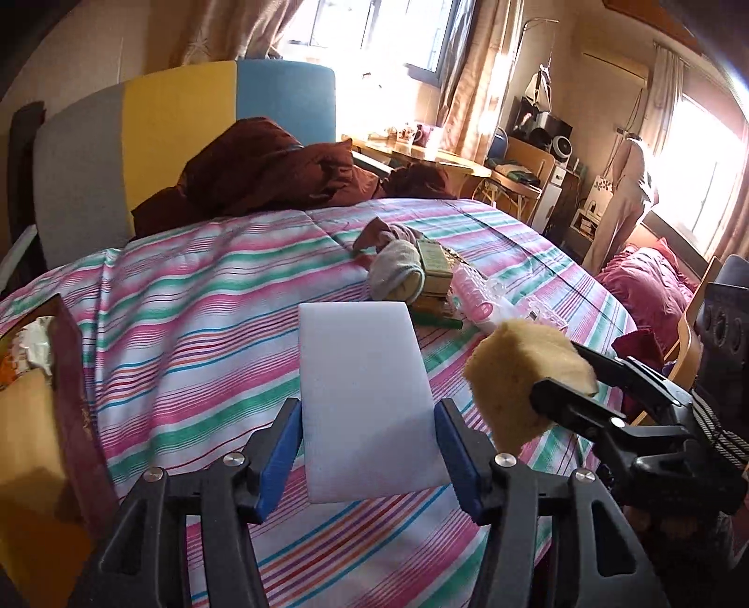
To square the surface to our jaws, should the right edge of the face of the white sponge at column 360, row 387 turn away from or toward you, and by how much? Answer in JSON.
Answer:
{"turn": "toward", "degrees": 7}
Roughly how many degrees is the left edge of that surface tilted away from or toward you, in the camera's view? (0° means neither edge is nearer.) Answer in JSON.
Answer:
{"direction": "toward", "degrees": 7}
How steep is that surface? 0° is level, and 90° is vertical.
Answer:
10 deg
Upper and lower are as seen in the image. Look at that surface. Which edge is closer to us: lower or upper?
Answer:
the lower edge
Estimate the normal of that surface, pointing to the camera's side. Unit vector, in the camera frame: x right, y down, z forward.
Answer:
[0.15, -0.65, -0.75]
